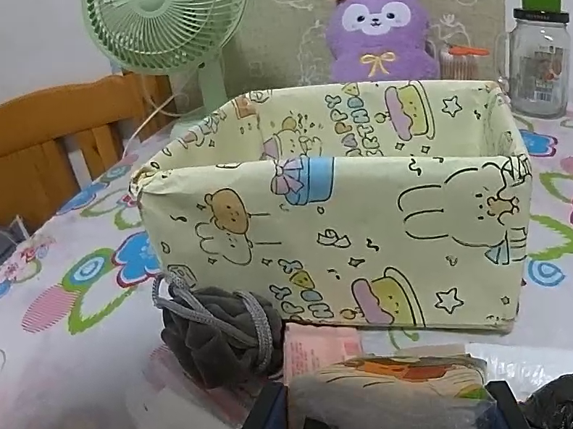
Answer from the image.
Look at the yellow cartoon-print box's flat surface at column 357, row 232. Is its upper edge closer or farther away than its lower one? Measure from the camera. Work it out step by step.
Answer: Normal (right, down, forward): (-0.28, 0.51, -0.81)
Result: closer
